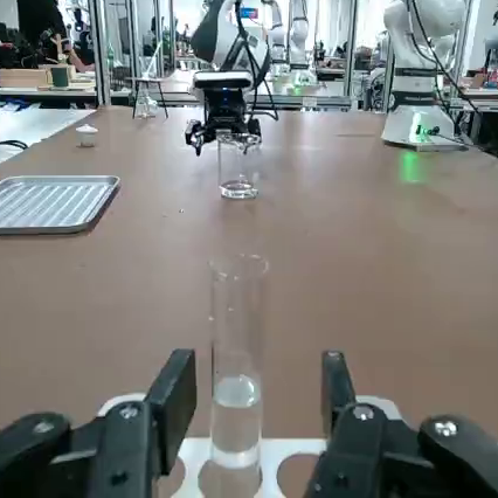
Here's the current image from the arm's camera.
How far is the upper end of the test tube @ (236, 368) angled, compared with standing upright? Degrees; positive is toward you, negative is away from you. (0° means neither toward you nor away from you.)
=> 0
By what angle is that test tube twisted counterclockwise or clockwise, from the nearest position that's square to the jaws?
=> CW by 3 degrees
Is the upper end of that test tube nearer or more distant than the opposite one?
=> nearer
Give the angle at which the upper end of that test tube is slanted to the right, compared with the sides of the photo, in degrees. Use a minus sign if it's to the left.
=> 0
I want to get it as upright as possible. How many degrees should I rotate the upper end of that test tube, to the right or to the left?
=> 0 degrees
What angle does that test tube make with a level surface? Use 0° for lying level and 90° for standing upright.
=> 90 degrees
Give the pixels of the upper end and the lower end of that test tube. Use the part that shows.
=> (235, 255) and (237, 497)
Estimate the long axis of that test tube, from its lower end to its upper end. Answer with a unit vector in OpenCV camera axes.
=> [0.00, -0.91, -0.41]
